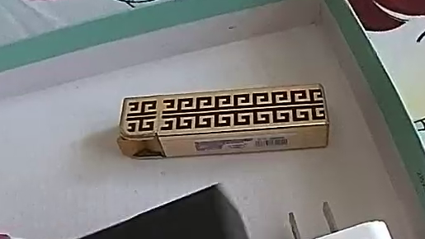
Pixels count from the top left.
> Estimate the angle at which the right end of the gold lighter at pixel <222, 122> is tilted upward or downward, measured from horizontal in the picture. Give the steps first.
Ends: right <327, 113>; left <116, 131>
Result: 5° up
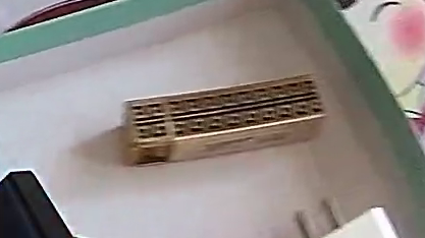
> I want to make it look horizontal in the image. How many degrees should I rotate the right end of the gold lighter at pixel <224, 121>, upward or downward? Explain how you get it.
Ends: right <322, 102>; left <123, 138>
Result: turn it 10° down
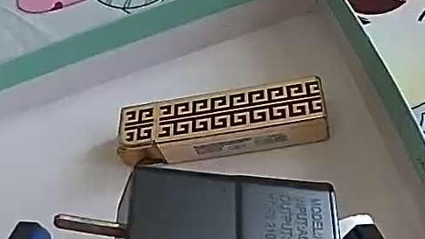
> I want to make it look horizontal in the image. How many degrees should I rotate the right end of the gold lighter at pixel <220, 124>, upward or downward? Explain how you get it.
Ends: right <325, 105>; left <116, 142>
Result: turn it 10° down
